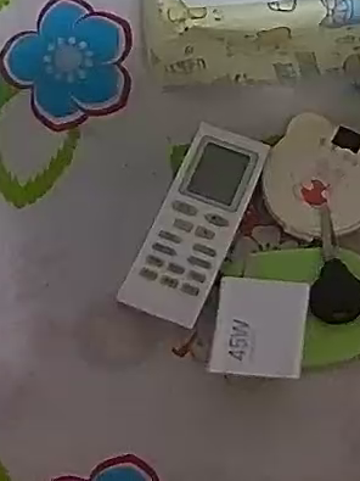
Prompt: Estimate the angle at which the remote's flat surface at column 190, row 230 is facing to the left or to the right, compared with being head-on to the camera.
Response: To the right by 5 degrees.

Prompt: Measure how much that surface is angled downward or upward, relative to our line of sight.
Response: Upward by 13 degrees.

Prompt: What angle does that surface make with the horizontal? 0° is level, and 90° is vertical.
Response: 1 degree.

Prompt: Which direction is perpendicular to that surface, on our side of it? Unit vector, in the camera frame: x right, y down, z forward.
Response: [0.07, -0.21, -0.98]

